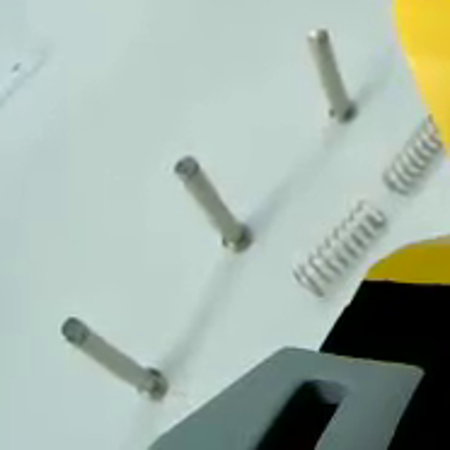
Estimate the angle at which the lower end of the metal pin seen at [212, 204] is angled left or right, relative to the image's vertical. 35° right.
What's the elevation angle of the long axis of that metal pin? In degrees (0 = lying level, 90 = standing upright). 90°.
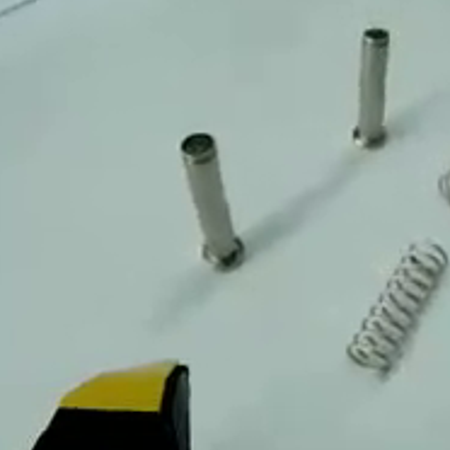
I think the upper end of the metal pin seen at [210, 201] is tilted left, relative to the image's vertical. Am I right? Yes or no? Yes.
